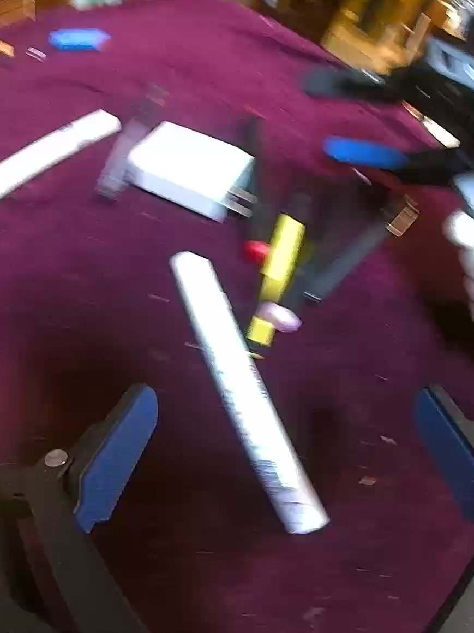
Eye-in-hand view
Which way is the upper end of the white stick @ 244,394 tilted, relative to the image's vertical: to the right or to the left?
Left
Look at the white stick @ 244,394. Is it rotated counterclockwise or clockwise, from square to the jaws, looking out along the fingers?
CCW
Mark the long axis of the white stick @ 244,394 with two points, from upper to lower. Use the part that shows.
186,250 and 312,531
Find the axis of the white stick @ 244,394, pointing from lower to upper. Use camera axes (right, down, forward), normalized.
(-0.38, -0.87, 0.32)
